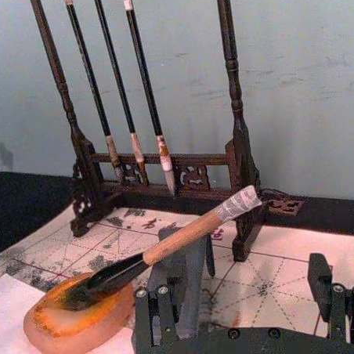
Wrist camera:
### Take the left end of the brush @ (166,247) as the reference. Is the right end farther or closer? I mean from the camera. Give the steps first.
Ends: right (257,193); left (54,313)
Axis, left to right (right, down, forward): [0.73, -0.50, -0.46]
Result: closer

